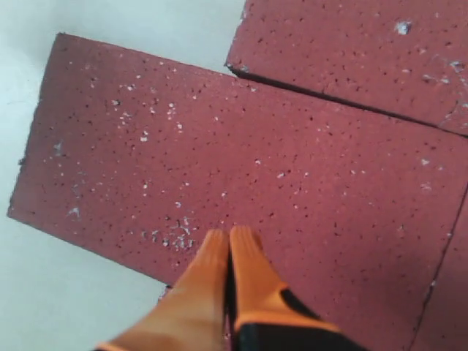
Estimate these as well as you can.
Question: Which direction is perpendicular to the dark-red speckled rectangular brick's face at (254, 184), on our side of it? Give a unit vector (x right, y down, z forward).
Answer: (-0.24, 0.03, -0.97)

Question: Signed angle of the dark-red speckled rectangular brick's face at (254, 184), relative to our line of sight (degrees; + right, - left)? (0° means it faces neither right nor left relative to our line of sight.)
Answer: -11

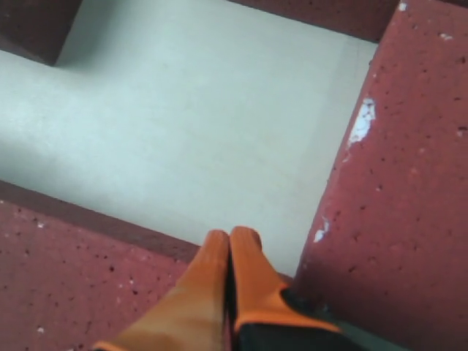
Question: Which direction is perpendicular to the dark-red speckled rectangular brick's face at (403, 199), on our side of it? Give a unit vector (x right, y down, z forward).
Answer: (-0.11, -0.13, -0.99)

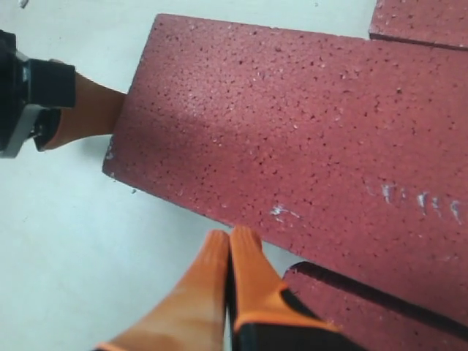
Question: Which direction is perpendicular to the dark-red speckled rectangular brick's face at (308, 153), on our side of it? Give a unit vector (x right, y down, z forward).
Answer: (-0.40, -0.10, -0.91)

